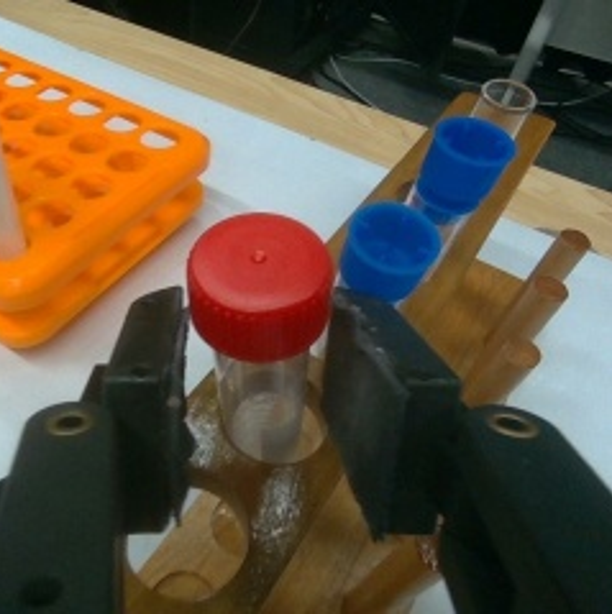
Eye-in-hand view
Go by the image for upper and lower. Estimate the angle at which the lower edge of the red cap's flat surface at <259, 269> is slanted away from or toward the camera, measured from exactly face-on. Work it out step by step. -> Normal (right, down, forward): [0.08, -0.60, -0.79]
Result: 41° toward
